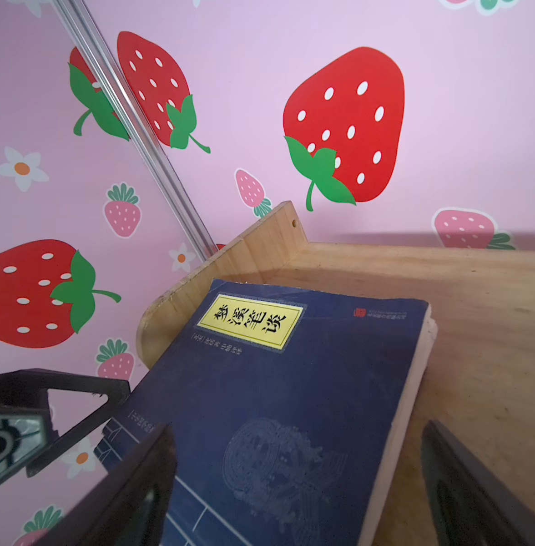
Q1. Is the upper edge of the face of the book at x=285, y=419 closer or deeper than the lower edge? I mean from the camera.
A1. deeper

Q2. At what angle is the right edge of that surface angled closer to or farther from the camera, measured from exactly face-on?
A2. 29 degrees closer

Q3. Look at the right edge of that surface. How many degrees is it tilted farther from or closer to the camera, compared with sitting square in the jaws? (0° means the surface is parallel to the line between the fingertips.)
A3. 25 degrees closer

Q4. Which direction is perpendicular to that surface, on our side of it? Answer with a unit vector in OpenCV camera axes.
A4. [-0.47, -0.70, -0.54]

